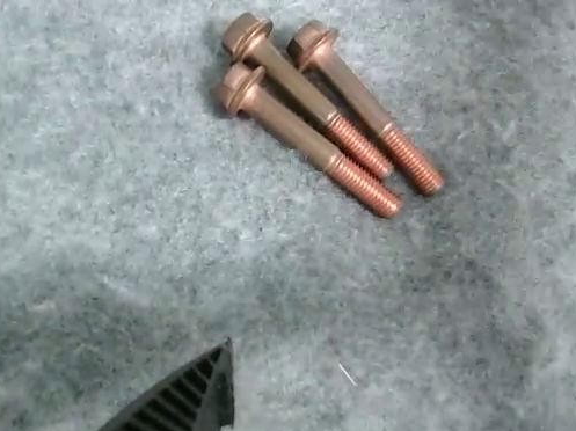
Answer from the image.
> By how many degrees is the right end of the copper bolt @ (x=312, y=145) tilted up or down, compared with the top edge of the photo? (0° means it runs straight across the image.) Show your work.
Ends: right (x=397, y=211); left (x=224, y=77)
Result: down by 38°
